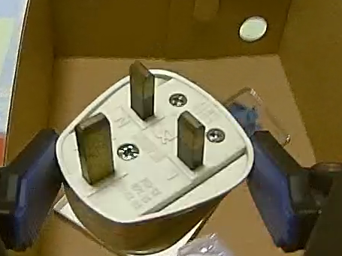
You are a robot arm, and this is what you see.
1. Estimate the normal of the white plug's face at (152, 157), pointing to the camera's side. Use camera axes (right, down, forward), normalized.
[-0.03, -0.62, -0.79]
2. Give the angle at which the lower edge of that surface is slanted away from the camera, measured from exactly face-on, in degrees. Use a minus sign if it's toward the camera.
-35
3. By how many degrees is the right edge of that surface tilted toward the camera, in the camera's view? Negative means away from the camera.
4
